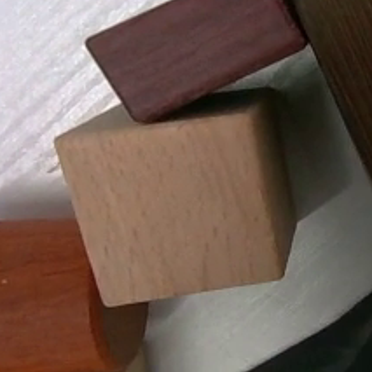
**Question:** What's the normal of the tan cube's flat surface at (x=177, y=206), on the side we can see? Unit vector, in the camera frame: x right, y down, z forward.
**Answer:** [-0.25, 0.28, -0.93]

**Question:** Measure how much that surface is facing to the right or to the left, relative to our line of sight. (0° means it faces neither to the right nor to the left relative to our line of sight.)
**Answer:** 16° to the left.

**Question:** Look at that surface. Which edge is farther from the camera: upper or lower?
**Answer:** The lower edge.

